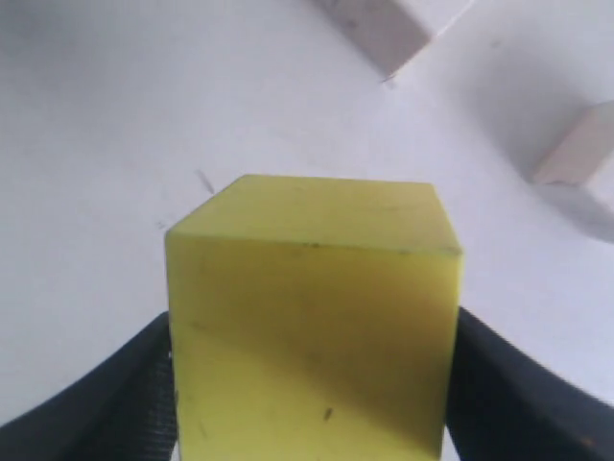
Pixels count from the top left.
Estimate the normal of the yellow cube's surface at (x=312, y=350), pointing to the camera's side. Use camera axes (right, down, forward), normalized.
[-0.11, 0.31, -0.94]

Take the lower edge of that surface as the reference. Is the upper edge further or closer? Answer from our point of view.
closer

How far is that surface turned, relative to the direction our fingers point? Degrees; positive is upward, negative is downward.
4

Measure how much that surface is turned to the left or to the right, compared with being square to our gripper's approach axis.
8 deg left

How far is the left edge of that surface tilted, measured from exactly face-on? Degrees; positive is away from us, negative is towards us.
7

